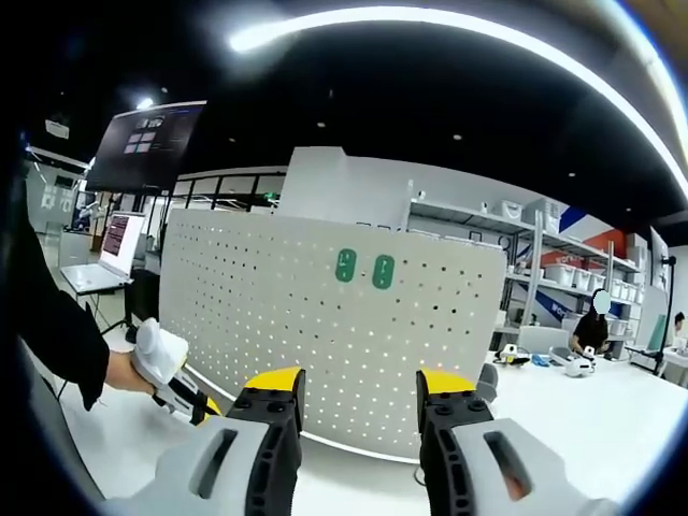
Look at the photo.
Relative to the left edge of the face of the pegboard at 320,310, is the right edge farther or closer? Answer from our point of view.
Closer
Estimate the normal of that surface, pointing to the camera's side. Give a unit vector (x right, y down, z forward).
[-0.28, -0.07, -0.96]
